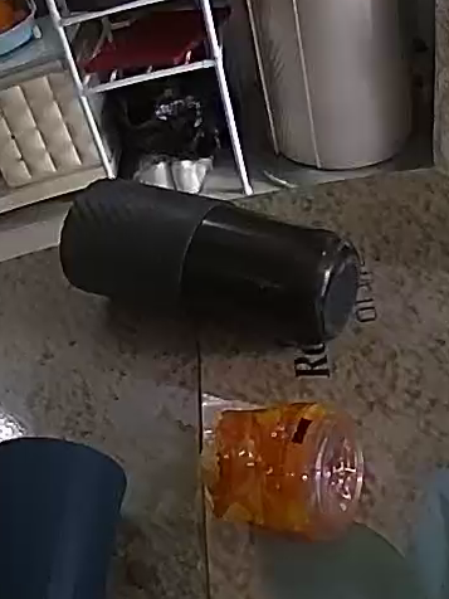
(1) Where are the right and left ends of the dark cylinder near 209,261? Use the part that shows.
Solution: 353,305 and 63,223
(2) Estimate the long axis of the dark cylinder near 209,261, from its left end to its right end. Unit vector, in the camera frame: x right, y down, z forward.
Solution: (0.87, 0.28, -0.40)
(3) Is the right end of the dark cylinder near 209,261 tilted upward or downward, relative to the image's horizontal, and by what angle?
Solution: downward by 16°
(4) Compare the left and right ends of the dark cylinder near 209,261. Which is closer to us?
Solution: the right end
